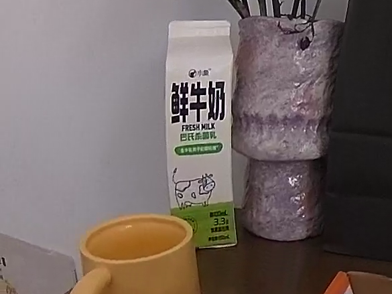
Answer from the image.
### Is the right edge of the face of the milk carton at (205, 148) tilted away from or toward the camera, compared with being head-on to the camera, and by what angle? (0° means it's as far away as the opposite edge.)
away by 5°

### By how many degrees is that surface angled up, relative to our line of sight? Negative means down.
-10

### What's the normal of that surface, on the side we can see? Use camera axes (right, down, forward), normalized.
(0.07, 0.17, -0.98)

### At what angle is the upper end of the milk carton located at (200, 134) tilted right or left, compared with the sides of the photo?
left by 1°

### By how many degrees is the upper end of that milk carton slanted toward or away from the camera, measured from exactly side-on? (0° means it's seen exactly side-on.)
toward by 8°

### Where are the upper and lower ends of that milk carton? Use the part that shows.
(204, 20) and (207, 248)

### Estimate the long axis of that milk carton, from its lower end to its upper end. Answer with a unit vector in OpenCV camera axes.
(-0.04, -0.99, -0.16)

